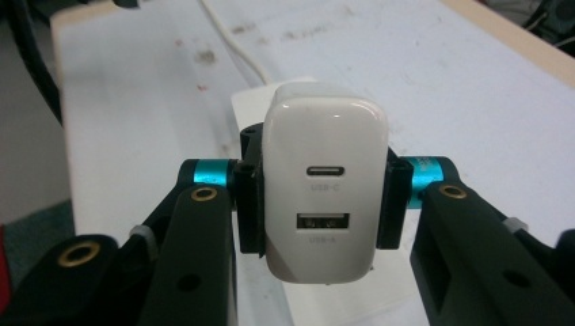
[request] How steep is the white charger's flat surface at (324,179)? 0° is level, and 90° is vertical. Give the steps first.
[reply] Normal (right, down, forward): [0.02, 0.29, -0.96]
Up: [-0.04, -0.56, -0.83]
Result: 51°
